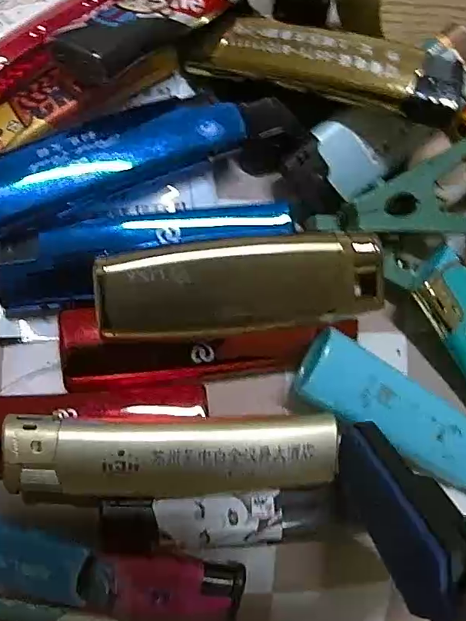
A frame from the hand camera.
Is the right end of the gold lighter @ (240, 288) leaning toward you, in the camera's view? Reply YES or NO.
NO
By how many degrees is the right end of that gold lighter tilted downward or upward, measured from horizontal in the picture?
7° up
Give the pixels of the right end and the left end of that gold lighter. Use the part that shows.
(384, 271) and (95, 304)
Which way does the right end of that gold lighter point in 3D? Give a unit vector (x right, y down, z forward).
x=0.98, y=-0.12, z=0.18
